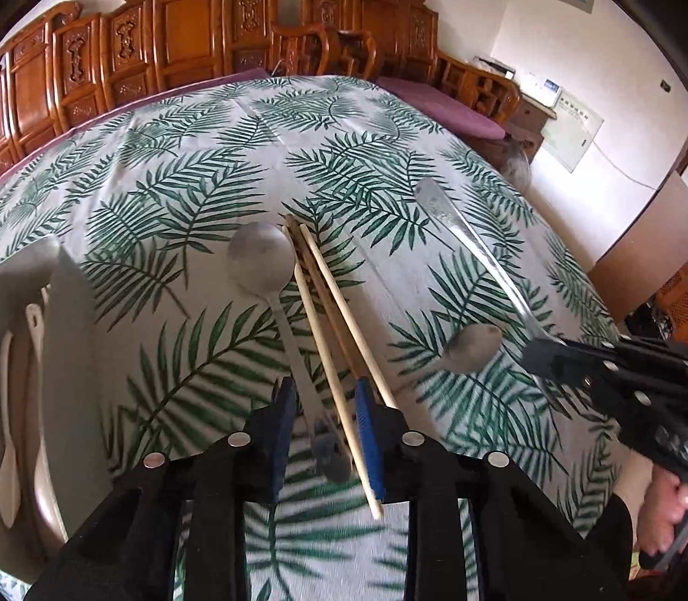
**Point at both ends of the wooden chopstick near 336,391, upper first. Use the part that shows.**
295,261 and 379,519

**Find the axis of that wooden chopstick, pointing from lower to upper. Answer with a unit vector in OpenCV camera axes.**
(-0.32, -0.82, 0.47)

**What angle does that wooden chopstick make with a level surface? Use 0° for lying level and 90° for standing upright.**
1 deg

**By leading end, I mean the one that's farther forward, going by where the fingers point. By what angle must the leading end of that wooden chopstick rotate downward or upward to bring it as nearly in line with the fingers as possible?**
turn it 47 deg downward

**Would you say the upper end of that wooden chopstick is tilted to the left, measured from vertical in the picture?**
yes

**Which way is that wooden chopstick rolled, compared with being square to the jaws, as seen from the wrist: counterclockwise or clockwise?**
counterclockwise

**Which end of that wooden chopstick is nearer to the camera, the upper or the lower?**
the lower end

